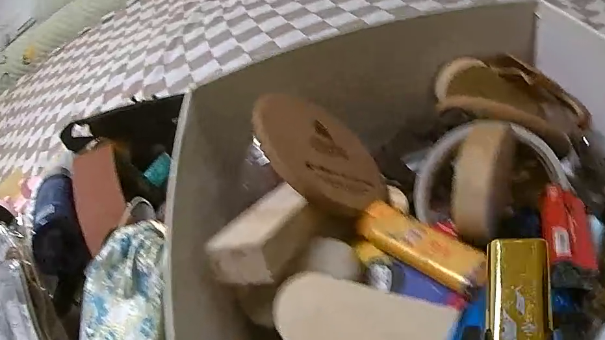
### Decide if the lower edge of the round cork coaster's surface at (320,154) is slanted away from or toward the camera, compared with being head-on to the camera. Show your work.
Normal (right, down, forward): x=0.56, y=-0.67, z=-0.50
Result: toward

